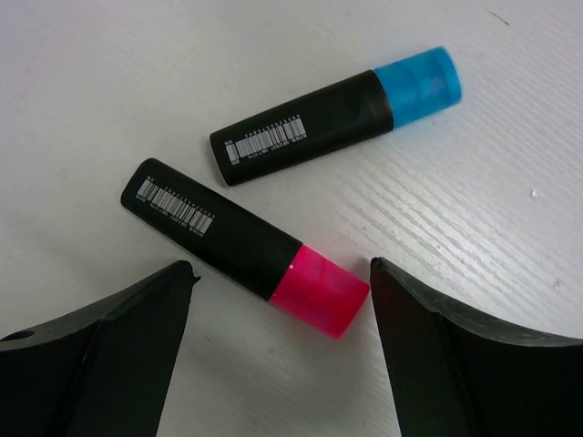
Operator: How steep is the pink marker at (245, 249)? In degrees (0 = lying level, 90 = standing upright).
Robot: 1°.
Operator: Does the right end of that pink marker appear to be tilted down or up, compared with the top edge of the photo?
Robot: Down.
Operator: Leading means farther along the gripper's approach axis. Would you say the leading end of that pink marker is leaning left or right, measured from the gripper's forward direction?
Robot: Left.
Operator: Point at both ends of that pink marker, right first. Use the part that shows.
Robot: (354, 318) and (131, 176)
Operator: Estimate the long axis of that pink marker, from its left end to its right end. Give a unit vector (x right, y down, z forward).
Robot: [0.85, 0.53, -0.04]
